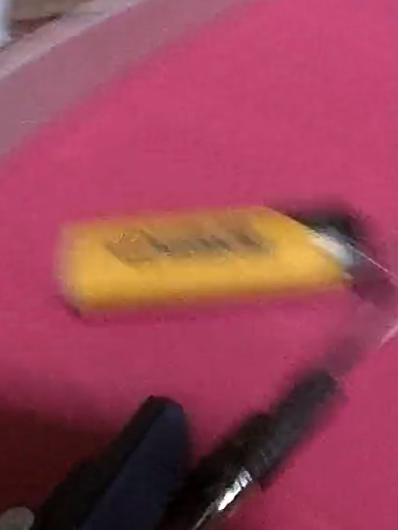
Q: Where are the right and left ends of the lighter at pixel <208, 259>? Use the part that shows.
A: <363, 248> and <55, 269>
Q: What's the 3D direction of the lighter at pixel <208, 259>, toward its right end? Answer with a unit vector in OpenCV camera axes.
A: [1.00, -0.07, -0.02]
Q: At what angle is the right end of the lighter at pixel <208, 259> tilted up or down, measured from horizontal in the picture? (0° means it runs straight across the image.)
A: up by 4°
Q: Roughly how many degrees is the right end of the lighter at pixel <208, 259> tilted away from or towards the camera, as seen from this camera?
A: 0°
